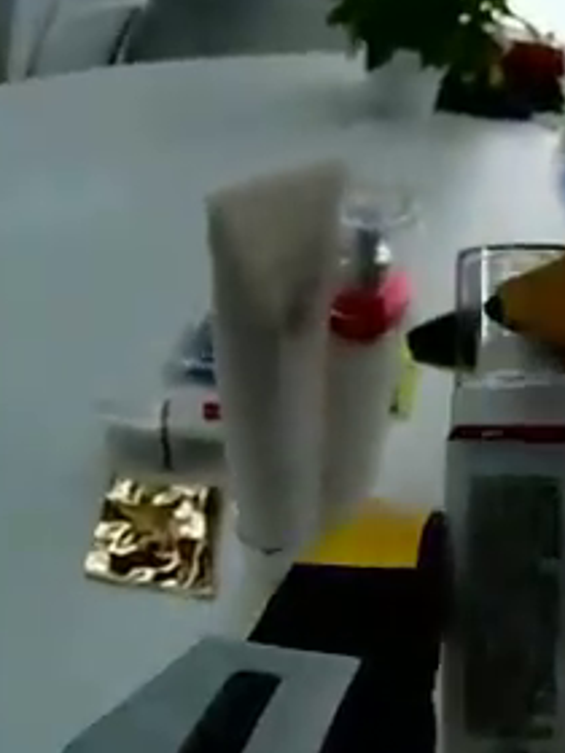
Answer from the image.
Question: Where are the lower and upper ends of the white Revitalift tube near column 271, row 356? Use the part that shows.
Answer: column 281, row 553 and column 280, row 159

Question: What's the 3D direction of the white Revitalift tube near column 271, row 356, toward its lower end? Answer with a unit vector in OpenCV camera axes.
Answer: [-0.01, 0.80, 0.60]

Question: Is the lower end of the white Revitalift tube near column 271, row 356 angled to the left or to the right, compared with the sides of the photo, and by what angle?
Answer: 0°

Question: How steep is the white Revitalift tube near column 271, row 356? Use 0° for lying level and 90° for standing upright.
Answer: 86°

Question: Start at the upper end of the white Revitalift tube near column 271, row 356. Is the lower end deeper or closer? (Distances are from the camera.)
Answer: deeper

